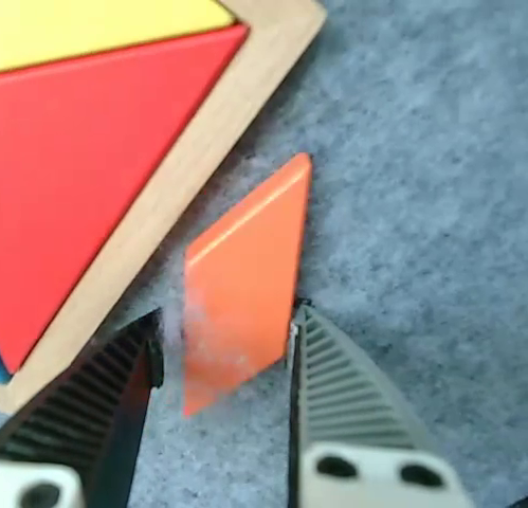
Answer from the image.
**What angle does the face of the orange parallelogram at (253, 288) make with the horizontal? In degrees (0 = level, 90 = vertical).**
2 degrees

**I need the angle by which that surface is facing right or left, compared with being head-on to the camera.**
right by 3 degrees

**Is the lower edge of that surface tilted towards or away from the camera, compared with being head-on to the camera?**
away

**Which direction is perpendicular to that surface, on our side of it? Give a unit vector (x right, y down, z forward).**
(0.07, 0.44, -0.90)

